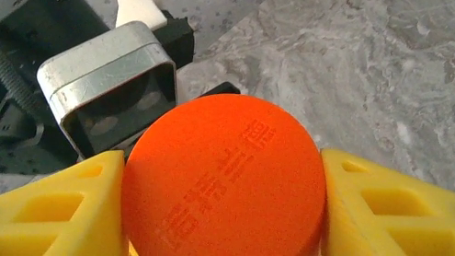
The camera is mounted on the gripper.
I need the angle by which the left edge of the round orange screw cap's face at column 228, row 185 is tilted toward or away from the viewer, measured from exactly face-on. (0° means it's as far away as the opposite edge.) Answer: 2° away
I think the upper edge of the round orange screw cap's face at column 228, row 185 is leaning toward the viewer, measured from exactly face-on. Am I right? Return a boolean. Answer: false
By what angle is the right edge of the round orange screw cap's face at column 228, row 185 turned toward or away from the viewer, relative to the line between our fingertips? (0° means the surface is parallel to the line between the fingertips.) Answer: 2° toward
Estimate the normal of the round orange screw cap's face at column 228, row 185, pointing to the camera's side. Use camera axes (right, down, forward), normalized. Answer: [-0.03, -0.48, -0.88]
